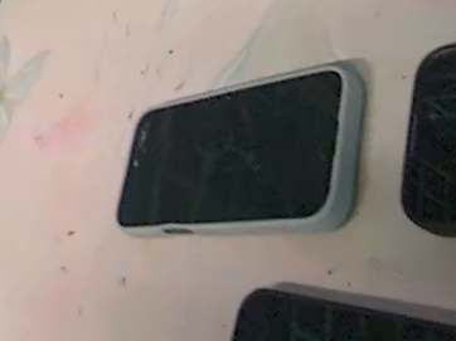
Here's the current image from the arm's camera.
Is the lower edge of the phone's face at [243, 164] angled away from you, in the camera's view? no
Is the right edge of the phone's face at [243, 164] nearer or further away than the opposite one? nearer
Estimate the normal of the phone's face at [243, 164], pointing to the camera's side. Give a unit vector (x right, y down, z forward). (-0.69, -0.40, -0.60)
